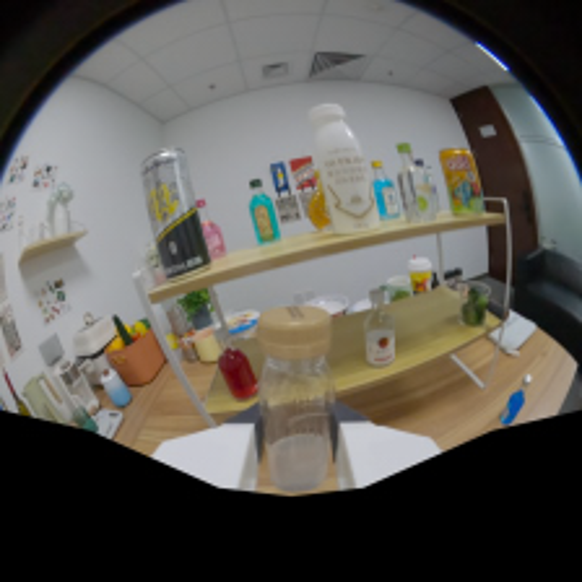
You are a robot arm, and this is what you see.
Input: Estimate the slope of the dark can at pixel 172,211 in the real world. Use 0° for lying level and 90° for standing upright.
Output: 90 deg
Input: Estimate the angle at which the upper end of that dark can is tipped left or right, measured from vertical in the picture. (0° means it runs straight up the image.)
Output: 13 deg left
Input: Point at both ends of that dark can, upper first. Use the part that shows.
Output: 161,150 and 189,272
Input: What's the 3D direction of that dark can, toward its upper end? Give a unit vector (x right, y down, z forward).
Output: (-0.23, -0.93, -0.30)
